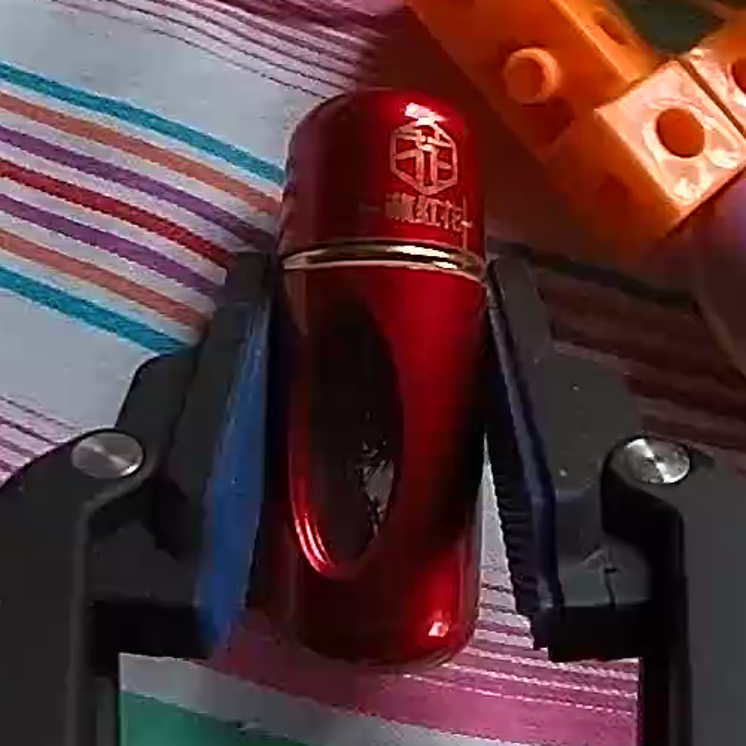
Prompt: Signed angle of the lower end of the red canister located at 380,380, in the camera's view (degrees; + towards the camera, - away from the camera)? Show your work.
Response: Ends: lower 364,667; upper 393,89
Axis, upper to lower (right, down, forward): x=-0.05, y=1.00, z=-0.02
Result: 1

